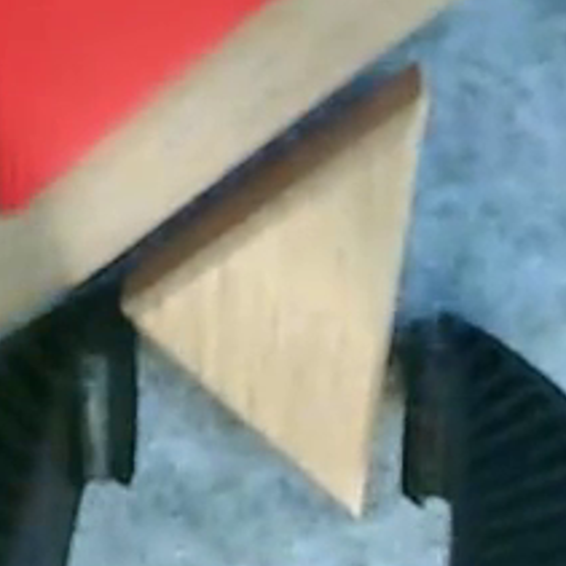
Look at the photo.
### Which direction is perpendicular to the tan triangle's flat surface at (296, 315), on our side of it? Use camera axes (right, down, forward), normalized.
(-0.03, 0.61, -0.79)

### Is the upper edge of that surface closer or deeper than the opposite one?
Closer

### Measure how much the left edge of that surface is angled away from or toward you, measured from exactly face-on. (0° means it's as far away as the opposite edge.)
Away from me by 2 deg

